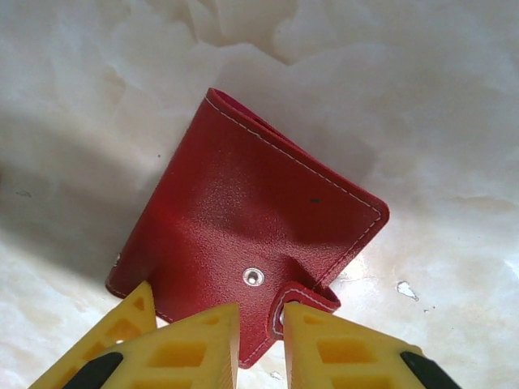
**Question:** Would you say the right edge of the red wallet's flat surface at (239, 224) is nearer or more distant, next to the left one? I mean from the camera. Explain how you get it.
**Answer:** Normal (right, down, forward): [-0.21, 0.34, -0.92]
Result: nearer

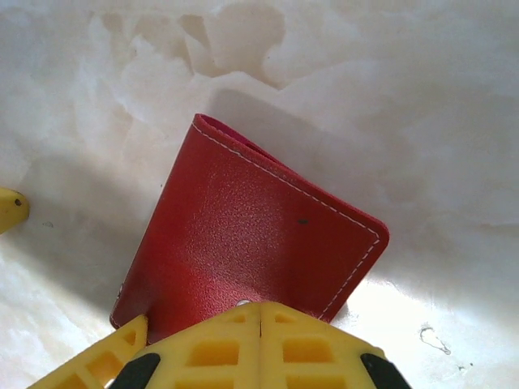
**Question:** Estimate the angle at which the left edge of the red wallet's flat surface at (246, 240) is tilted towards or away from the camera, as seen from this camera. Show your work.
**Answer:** Normal (right, down, forward): [-0.34, 0.21, -0.92]
Result: 24° away from the camera

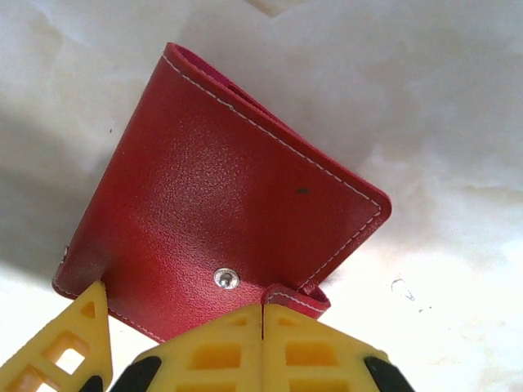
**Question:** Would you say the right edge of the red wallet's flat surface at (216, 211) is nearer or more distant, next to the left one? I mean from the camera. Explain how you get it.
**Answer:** Normal (right, down, forward): [-0.14, 0.42, -0.90]
Result: nearer

